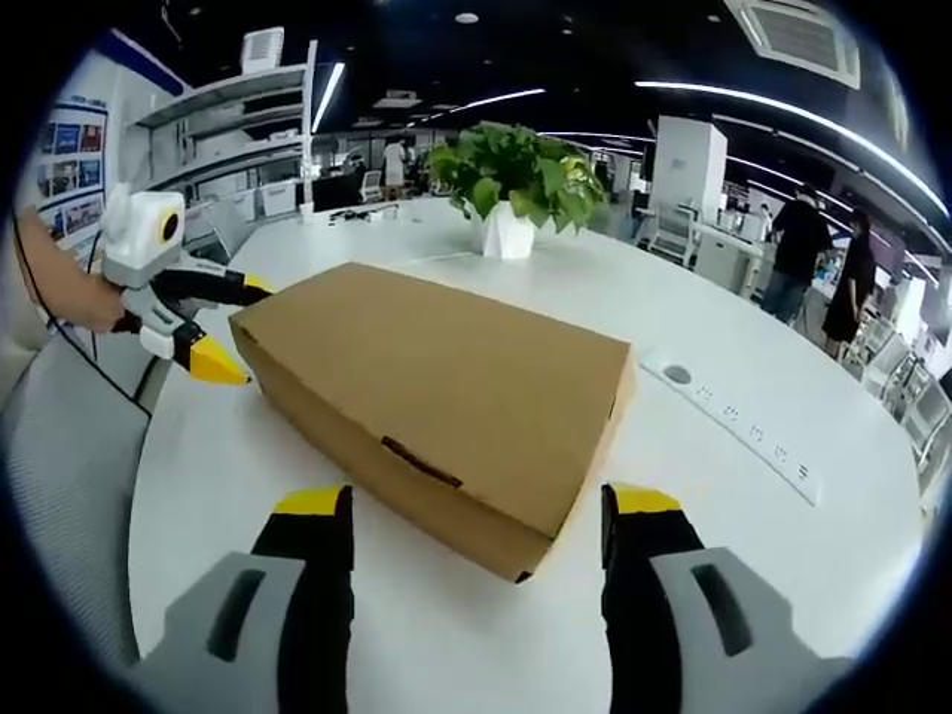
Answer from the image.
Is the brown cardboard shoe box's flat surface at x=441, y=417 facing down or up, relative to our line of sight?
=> Up.
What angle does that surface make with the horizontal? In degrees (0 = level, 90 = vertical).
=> 1 deg.
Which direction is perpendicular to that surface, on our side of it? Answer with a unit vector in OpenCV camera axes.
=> (0.03, -0.81, -0.58)
